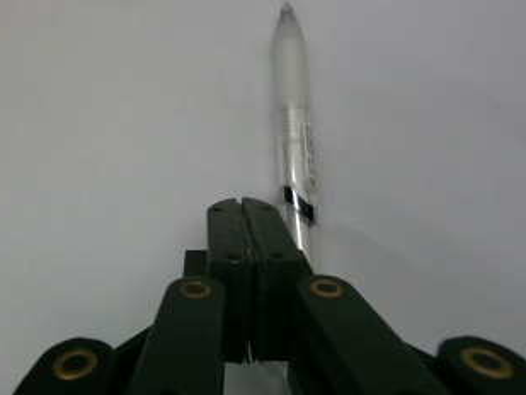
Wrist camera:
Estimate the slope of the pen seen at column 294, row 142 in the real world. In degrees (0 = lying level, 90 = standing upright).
3 degrees

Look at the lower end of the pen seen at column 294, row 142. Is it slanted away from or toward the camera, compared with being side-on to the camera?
toward the camera

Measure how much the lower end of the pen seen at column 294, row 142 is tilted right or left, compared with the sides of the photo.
5 degrees right

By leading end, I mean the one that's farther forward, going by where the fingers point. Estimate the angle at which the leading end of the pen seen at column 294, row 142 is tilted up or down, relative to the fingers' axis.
53 degrees up

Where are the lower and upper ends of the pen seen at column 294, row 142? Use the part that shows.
column 304, row 268 and column 283, row 3

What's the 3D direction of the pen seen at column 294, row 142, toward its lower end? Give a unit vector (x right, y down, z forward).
[0.04, 0.93, -0.36]

